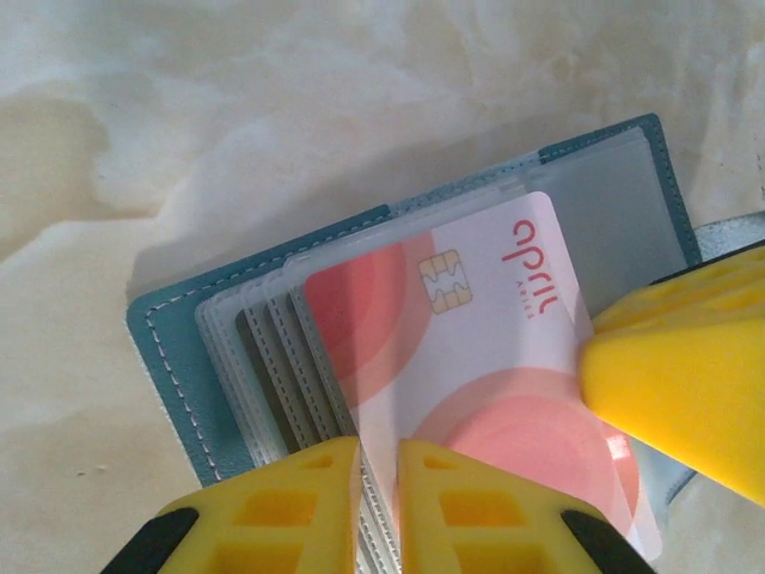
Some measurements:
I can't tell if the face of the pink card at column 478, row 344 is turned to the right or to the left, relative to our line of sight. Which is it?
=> Right
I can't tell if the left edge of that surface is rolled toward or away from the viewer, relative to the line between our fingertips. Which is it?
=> Toward
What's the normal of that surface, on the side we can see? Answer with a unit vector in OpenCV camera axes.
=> x=0.18, y=0.00, z=-0.98
